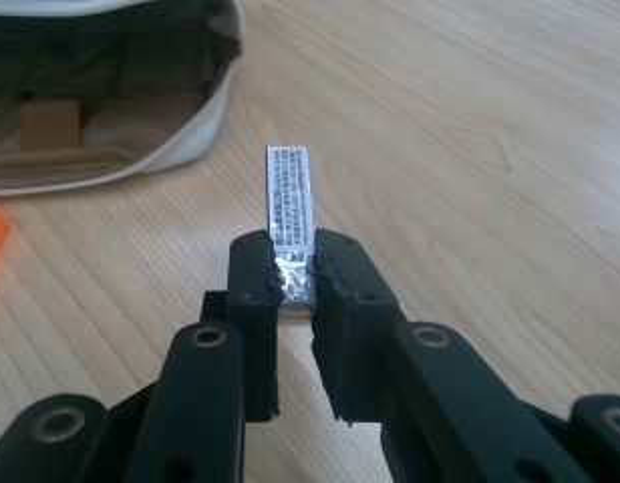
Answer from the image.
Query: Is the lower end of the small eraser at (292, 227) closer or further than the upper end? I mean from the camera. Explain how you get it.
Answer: Ends: lower (300, 309); upper (284, 144)
Axis, upper to lower (right, down, forward): [0.10, 0.92, -0.39]
Result: Closer
